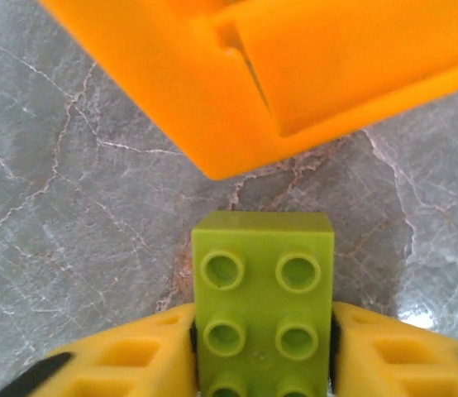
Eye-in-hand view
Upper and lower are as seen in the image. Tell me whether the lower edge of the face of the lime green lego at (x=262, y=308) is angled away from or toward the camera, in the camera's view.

Away from the camera.

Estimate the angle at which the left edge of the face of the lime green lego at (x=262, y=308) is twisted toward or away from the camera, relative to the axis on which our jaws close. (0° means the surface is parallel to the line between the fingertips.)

3 degrees away from the camera.

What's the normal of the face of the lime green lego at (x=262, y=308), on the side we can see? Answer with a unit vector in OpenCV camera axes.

[-0.17, 0.18, -0.97]

